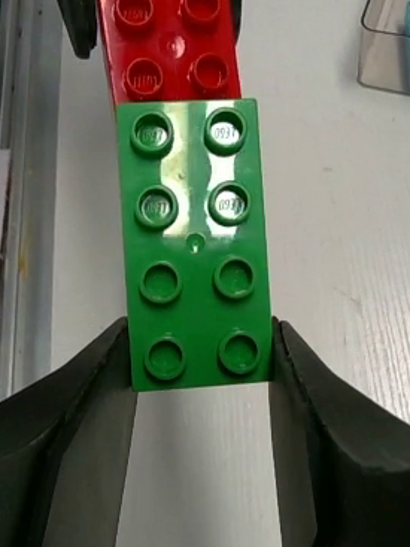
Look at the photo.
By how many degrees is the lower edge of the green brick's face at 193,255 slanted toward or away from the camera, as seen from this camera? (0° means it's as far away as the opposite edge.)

toward the camera by 5°

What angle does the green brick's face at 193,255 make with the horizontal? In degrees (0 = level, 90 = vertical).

20°

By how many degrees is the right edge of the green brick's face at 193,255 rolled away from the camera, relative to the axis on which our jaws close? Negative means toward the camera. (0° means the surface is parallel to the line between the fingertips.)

4

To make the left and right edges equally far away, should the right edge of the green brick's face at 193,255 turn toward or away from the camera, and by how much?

turn it toward the camera by 1°

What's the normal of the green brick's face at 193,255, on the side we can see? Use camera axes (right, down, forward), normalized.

x=0.03, y=-0.07, z=-1.00

